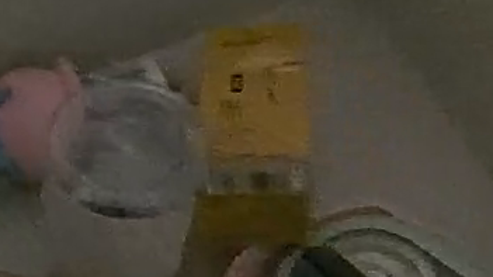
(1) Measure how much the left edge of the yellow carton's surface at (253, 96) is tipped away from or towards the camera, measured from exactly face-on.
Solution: 2 degrees towards
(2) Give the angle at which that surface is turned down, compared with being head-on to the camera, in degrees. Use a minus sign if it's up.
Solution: -50
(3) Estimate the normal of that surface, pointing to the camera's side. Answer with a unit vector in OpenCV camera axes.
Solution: x=0.03, y=-0.74, z=-0.67
